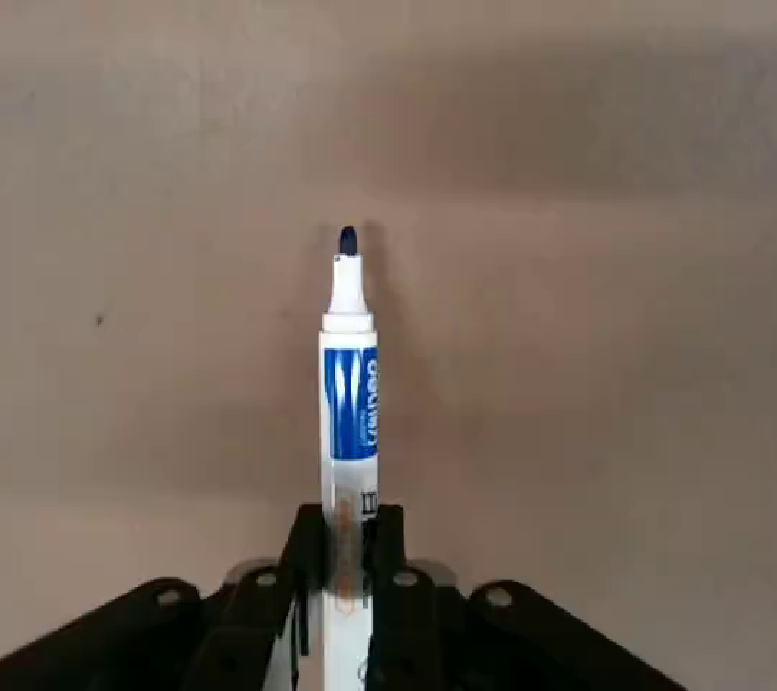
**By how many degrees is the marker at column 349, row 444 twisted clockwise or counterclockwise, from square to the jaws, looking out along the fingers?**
0 degrees.

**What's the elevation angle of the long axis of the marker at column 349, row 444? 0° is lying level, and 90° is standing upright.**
21 degrees.

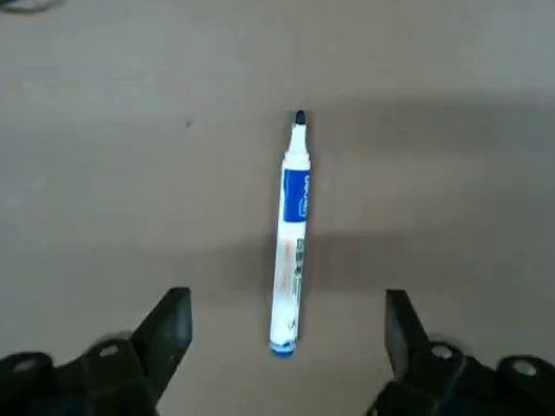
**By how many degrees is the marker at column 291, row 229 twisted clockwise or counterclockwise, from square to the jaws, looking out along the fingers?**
5 degrees CW.

